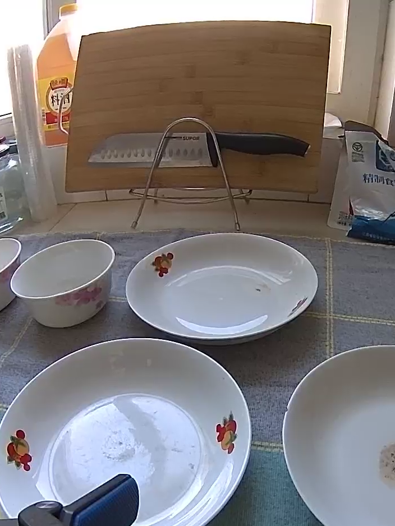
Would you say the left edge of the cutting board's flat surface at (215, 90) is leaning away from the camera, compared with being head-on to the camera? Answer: Yes.
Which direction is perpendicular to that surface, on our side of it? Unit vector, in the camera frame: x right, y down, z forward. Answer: (-0.19, 0.12, -0.97)
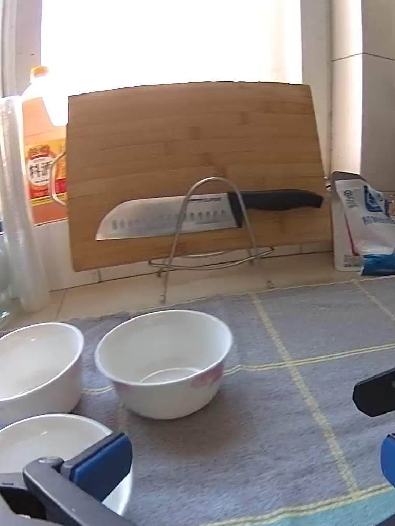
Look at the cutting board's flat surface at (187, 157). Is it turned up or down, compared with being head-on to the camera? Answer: Up.
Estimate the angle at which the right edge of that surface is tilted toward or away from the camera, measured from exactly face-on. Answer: Away by 5 deg.
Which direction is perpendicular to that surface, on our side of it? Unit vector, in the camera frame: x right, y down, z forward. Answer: (0.11, -0.08, -0.99)
